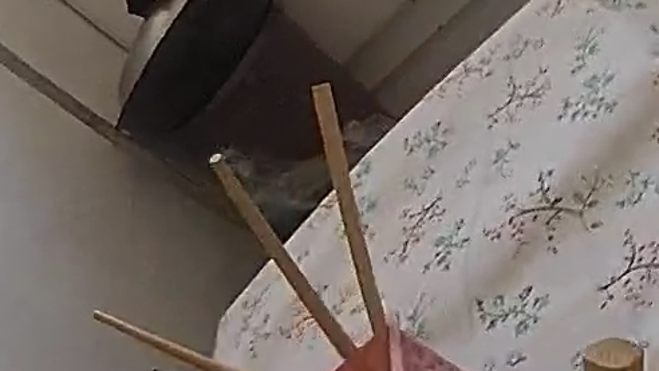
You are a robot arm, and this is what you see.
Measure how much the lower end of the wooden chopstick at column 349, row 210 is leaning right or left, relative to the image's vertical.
14 degrees right
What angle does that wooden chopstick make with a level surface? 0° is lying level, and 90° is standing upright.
45 degrees
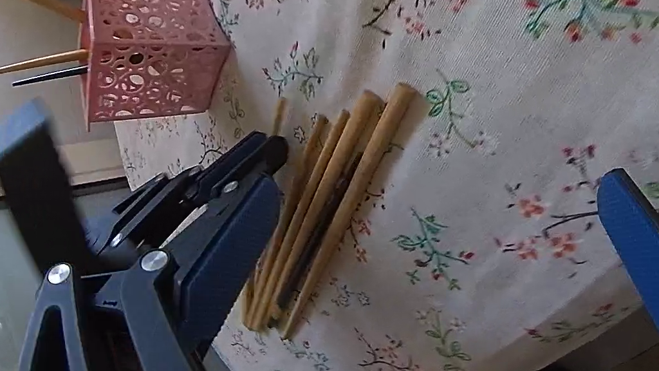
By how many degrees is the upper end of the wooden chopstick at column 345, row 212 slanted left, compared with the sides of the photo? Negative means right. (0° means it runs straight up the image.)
-26
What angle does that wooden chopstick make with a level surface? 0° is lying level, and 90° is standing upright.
0 degrees
